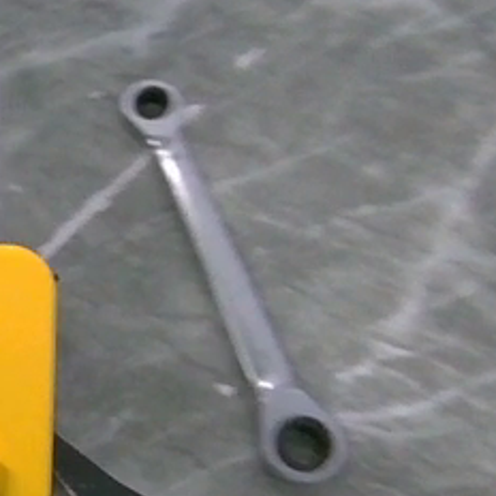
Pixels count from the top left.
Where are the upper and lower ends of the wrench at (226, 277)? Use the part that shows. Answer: (141, 80) and (315, 483)
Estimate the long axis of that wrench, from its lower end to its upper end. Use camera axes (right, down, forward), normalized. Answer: (-0.37, -0.86, 0.34)
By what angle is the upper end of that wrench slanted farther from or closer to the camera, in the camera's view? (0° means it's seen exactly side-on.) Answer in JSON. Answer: {"direction": "farther", "degrees": 20}
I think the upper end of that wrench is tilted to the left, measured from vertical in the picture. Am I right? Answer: Yes
